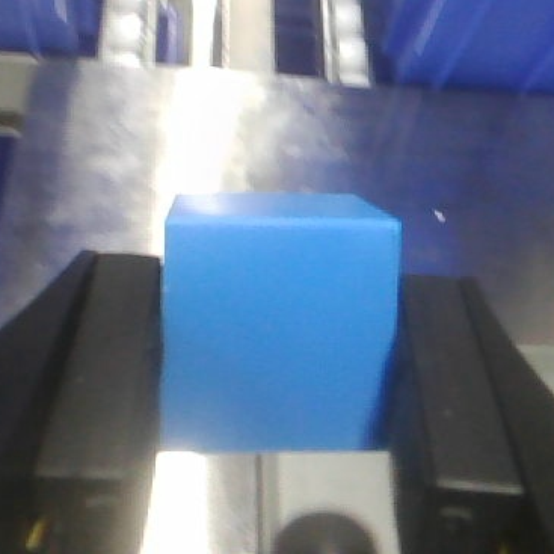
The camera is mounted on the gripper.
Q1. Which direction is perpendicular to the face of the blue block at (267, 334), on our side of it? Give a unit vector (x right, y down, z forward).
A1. [0.06, 0.43, -0.90]

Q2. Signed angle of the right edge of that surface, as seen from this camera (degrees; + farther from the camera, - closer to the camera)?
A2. 3

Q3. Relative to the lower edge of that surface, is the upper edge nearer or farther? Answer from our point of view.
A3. Nearer.

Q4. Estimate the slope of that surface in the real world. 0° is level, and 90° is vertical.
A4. 55°.

